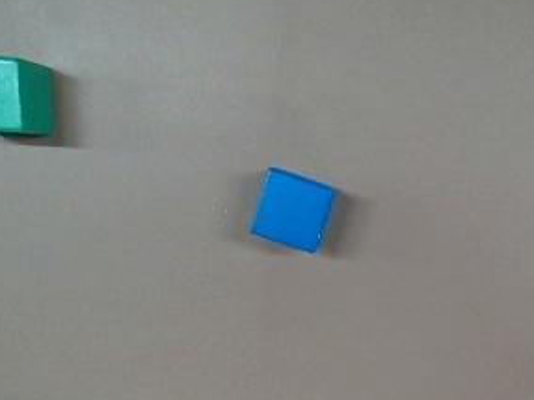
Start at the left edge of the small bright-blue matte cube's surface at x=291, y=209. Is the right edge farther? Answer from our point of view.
nope
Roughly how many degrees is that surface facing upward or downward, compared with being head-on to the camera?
downward by 3°
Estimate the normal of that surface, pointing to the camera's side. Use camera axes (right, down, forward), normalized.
x=-0.18, y=0.04, z=-0.98
